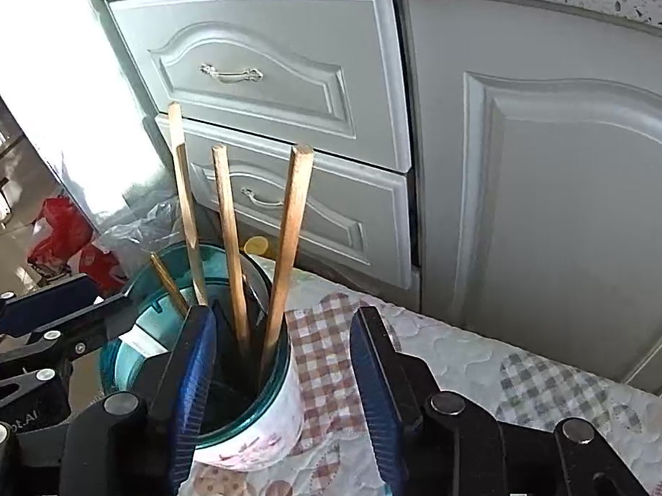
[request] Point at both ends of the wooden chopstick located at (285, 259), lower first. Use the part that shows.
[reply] (265, 372) and (304, 146)
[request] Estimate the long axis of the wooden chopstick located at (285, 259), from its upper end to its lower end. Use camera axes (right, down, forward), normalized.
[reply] (-0.18, 0.71, 0.68)
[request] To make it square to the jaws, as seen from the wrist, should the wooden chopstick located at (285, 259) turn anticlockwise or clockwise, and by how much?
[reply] Turn it anticlockwise by 6 degrees
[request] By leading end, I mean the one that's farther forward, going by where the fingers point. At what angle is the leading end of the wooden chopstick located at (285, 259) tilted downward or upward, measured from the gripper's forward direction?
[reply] Downward by 65 degrees
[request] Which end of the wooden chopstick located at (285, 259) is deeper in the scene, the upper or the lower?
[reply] The lower end
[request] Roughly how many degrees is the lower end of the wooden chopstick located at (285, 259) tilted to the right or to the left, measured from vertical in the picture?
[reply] To the left by 10 degrees
